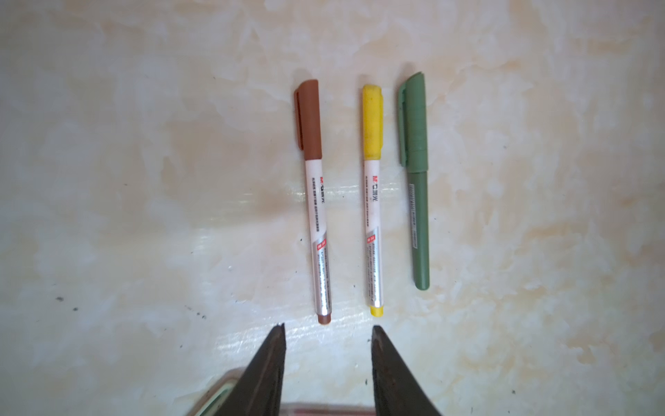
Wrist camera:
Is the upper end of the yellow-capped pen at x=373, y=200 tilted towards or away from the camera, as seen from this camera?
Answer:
Towards the camera.
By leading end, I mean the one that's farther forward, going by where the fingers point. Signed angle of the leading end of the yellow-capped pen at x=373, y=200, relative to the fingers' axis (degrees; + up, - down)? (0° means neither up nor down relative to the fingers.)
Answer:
71
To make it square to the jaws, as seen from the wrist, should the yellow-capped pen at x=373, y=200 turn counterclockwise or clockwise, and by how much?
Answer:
Turn it 2 degrees clockwise.
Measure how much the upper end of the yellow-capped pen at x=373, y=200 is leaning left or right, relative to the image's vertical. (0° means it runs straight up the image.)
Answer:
1 degree left.
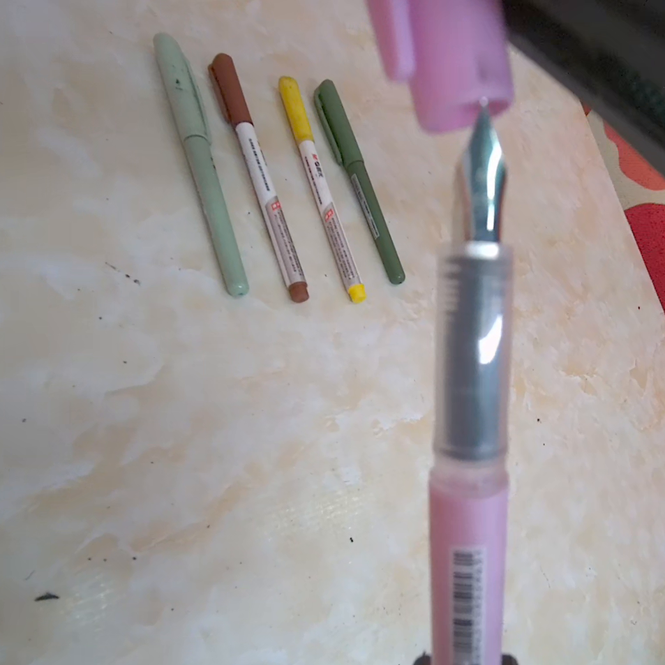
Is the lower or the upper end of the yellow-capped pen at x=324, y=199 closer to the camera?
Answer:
The lower end.
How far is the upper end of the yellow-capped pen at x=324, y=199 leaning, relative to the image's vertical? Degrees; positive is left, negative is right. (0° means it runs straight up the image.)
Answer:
18
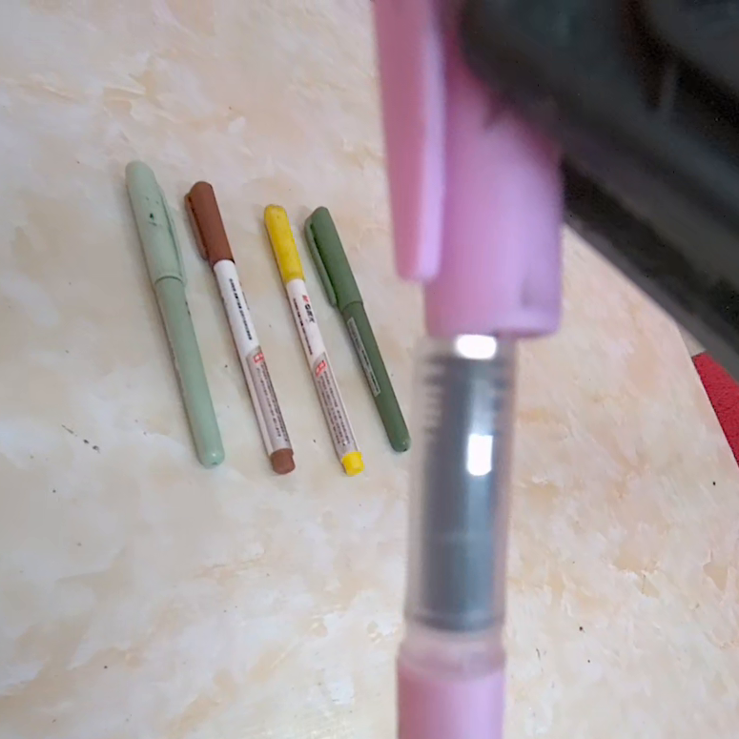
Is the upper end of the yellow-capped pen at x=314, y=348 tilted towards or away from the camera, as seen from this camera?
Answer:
Away from the camera.
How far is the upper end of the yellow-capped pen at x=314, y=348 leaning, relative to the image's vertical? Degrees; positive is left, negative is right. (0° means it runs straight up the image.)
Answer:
17
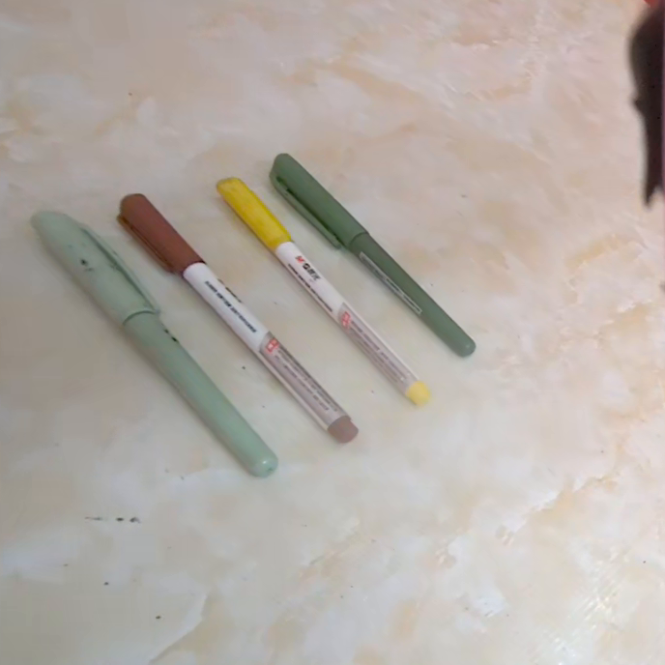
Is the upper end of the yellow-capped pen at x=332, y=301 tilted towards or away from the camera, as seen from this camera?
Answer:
Away from the camera.
